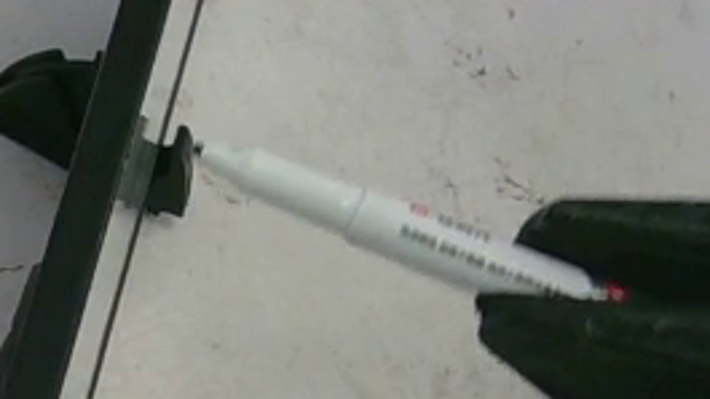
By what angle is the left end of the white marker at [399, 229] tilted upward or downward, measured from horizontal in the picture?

upward by 21 degrees

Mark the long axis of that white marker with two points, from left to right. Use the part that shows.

[197, 153] and [614, 311]

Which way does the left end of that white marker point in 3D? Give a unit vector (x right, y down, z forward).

[-0.93, -0.38, 0.01]

